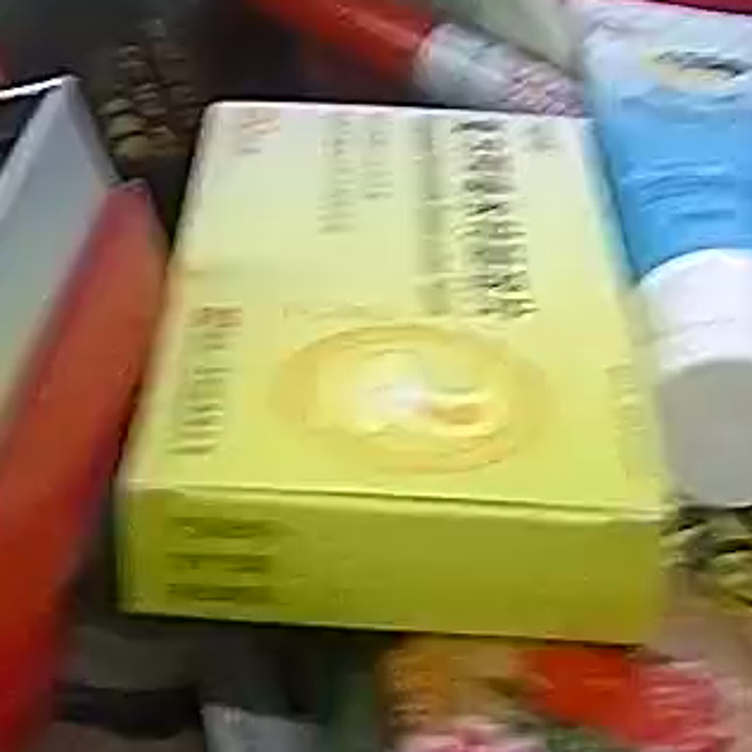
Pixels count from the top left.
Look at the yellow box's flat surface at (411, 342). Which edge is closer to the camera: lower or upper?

Lower

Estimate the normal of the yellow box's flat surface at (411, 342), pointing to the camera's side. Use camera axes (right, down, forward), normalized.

x=0.08, y=-0.85, z=-0.51

